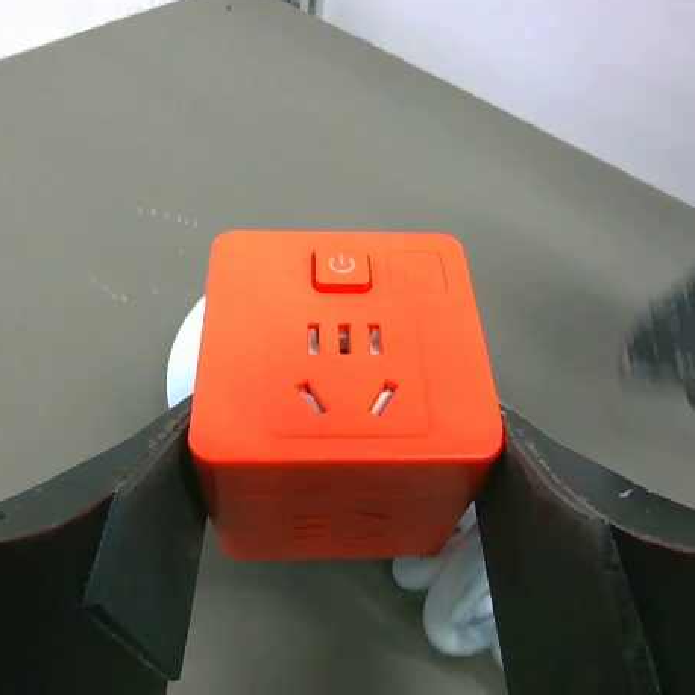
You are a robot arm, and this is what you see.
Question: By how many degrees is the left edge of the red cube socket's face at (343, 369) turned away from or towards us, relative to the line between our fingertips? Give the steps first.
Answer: Normal (right, down, forward): x=0.08, y=-0.54, z=-0.84
Line between the fingertips: x=1.00, y=0.00, z=-0.01
Result: towards by 5 degrees

